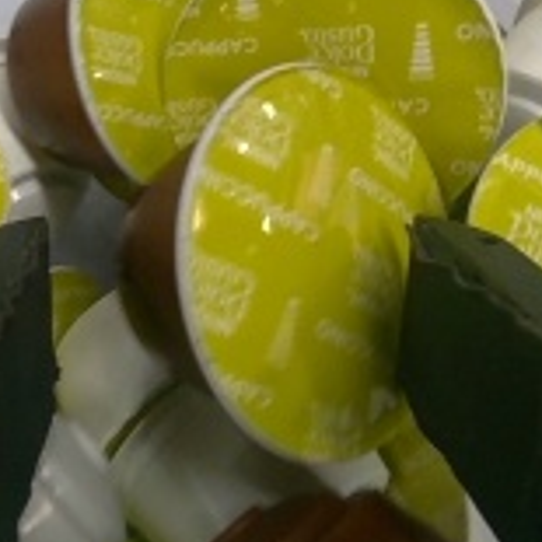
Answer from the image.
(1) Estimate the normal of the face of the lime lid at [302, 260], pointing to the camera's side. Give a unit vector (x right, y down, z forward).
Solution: x=0.51, y=-0.04, z=-0.86
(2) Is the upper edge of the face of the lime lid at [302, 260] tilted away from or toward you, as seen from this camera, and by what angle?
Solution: Away by 4 degrees
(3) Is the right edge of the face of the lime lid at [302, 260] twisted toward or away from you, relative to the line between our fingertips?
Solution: Away
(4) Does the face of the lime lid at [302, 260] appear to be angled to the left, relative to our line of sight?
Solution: No
